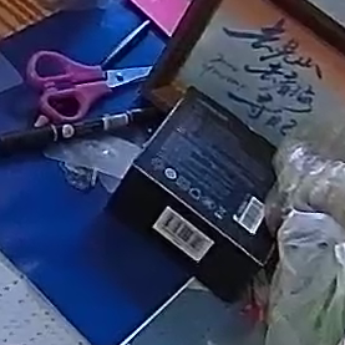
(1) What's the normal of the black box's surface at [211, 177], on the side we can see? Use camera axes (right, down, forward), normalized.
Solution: [0.43, -0.61, -0.66]
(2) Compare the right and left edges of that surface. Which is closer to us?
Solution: the left edge
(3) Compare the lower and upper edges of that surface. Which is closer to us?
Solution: the lower edge
